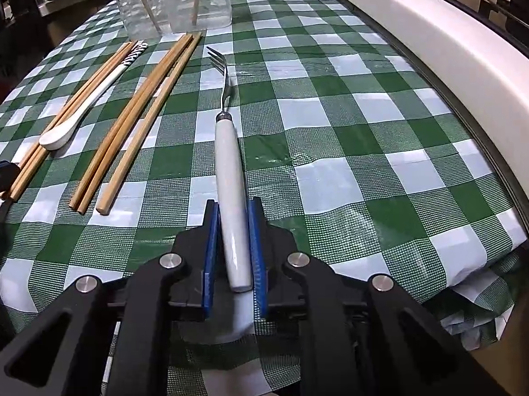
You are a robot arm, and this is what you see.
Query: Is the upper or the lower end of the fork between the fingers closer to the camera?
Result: the lower end
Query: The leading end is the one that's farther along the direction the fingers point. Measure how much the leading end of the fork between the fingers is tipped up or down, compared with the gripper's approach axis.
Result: 25° up
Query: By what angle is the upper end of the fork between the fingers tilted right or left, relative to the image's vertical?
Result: 3° left
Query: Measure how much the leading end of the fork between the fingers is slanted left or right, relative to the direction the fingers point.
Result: 3° left
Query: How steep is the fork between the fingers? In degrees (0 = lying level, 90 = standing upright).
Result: 4°
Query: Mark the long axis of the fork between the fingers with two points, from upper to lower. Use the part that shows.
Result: column 222, row 47 and column 237, row 292
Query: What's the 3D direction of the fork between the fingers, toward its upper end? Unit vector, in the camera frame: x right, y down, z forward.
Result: (-0.13, -0.78, 0.62)
